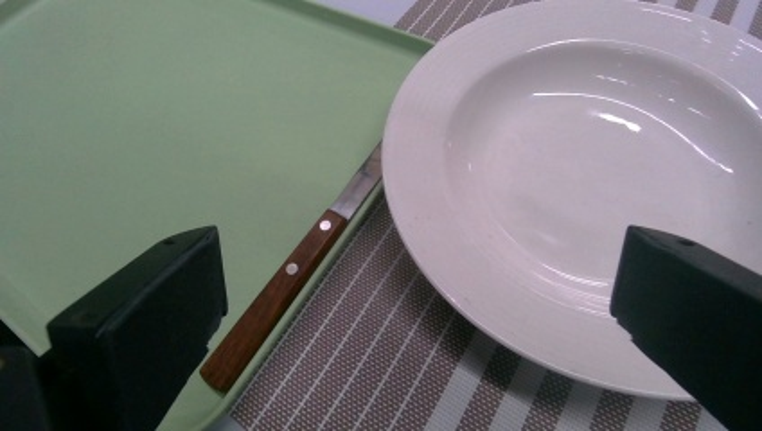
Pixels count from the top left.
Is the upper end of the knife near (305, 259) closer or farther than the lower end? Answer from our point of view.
farther

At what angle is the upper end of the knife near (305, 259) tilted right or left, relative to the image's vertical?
right by 37 deg

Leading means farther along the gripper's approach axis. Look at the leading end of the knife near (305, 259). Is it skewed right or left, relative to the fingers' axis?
right

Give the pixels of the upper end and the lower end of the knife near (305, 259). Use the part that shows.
(388, 149) and (210, 386)

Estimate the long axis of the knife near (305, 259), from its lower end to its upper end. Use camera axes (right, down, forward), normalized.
(0.52, -0.75, 0.40)

